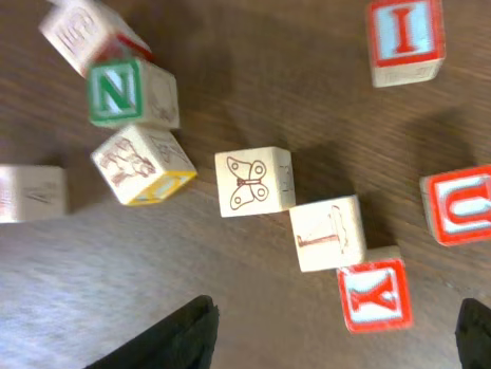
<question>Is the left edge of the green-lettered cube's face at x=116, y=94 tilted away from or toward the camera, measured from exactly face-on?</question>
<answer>Away.</answer>
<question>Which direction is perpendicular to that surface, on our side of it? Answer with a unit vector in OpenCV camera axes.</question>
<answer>x=-0.38, y=0.00, z=-0.92</answer>
